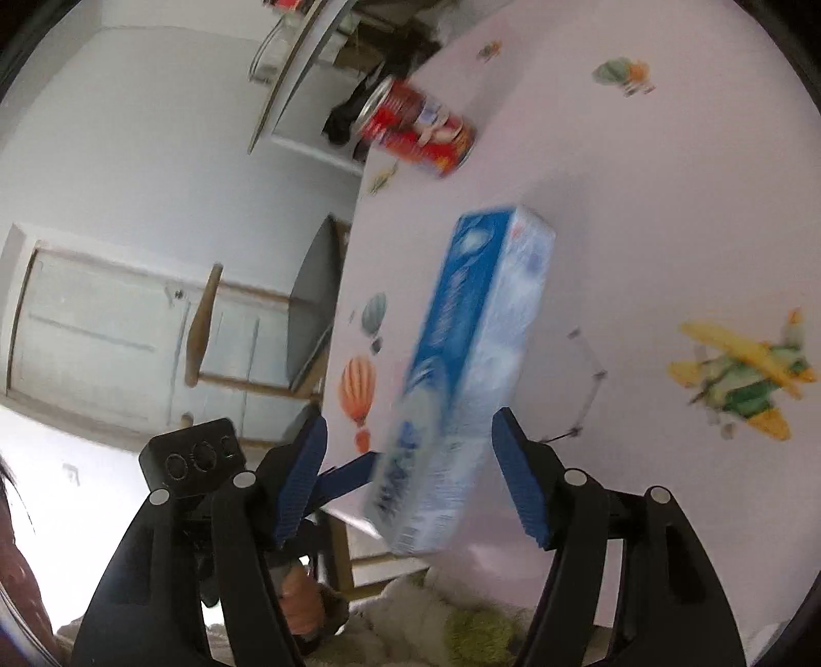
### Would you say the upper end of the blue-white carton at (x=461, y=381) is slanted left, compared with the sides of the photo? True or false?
False.

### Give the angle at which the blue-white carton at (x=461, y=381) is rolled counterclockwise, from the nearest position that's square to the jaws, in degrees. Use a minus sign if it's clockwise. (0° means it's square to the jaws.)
-19

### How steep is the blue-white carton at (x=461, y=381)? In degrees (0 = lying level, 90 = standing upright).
1°.

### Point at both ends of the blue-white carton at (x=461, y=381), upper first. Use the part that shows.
(x=515, y=205) and (x=392, y=551)

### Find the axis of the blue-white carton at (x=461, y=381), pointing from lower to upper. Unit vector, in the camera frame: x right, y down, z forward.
[0.32, -0.95, -0.03]

